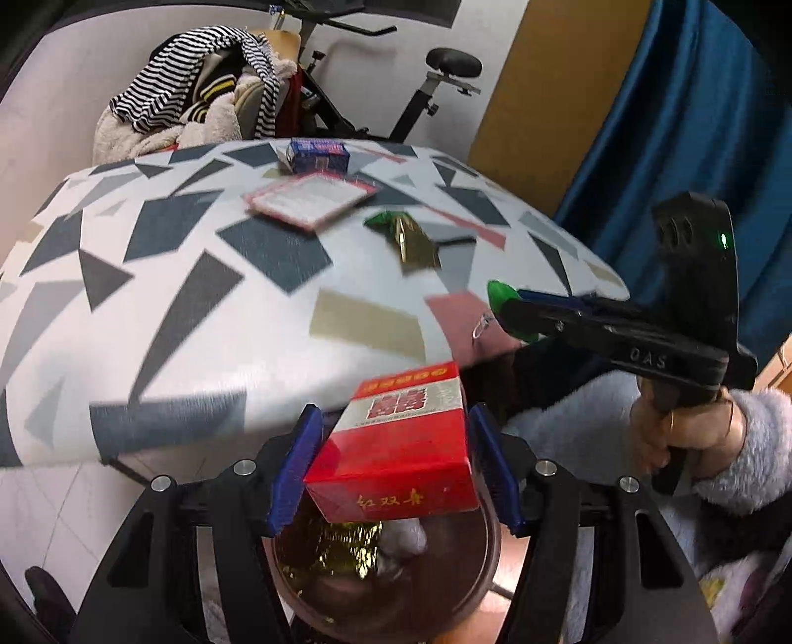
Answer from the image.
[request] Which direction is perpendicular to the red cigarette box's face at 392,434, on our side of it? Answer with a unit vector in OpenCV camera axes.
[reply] x=-0.24, y=-0.95, z=-0.22
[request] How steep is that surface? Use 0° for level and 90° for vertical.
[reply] 44°
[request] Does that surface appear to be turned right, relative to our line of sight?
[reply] No
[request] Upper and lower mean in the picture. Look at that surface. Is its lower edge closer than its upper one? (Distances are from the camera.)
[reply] Yes
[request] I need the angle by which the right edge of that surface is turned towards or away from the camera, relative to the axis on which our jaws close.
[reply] 15° towards
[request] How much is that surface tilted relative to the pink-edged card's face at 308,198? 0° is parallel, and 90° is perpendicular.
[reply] 43°
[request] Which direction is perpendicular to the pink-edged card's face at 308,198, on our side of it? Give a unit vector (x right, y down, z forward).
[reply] x=0.24, y=-0.68, z=-0.69
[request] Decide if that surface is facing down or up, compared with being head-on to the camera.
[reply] Up
